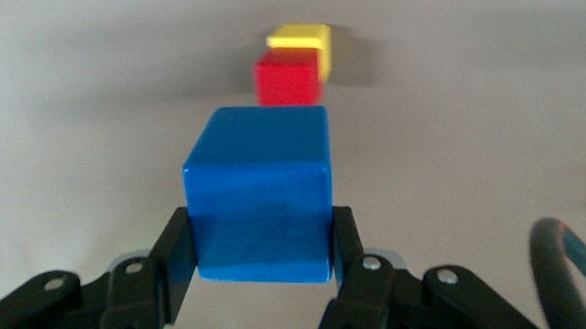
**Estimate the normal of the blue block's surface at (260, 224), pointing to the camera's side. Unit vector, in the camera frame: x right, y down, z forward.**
[-0.07, 0.45, -0.89]

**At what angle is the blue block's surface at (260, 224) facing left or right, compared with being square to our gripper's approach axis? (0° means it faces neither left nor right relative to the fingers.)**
Left by 5 deg.

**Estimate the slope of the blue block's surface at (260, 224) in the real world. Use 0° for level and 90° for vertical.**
13 deg.

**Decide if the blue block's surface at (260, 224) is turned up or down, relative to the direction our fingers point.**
Down.

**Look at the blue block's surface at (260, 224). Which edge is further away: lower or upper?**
The lower edge.

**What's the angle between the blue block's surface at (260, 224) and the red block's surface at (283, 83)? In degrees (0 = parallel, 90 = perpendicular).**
15 deg.

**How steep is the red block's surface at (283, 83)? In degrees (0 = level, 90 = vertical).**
3 deg.

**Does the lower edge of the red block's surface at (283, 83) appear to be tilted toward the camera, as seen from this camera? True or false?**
False.

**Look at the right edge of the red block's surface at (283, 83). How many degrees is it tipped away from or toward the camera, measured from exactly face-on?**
Toward the camera by 20 deg.

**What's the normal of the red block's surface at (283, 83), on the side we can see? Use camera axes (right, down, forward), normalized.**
[-0.29, 0.53, -0.79]

